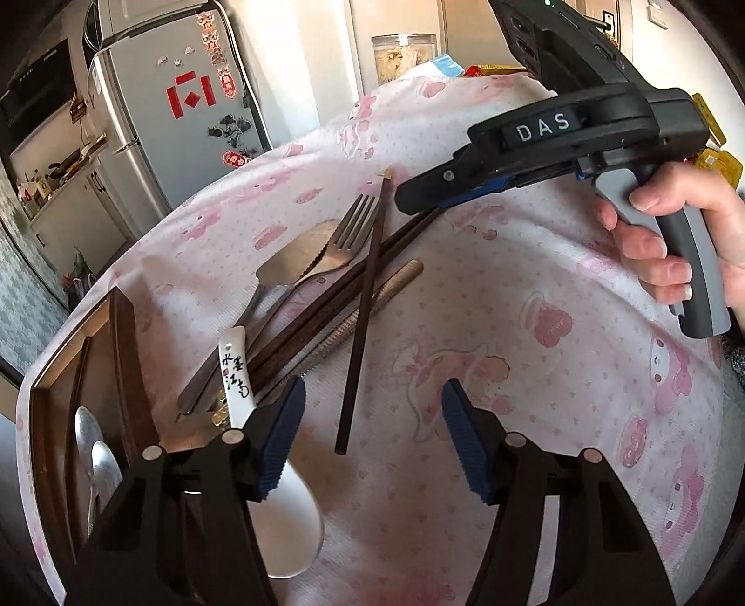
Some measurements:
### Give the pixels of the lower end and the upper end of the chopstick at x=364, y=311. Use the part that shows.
x=340, y=454 and x=388, y=169

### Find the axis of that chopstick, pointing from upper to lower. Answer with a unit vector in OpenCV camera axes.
x=-0.12, y=0.79, z=-0.60

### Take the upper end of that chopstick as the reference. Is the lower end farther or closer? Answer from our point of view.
closer

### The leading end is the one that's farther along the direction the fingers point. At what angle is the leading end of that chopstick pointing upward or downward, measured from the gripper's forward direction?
upward by 38°

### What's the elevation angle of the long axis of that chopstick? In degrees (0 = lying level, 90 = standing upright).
0°

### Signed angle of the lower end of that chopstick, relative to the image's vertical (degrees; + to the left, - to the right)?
10

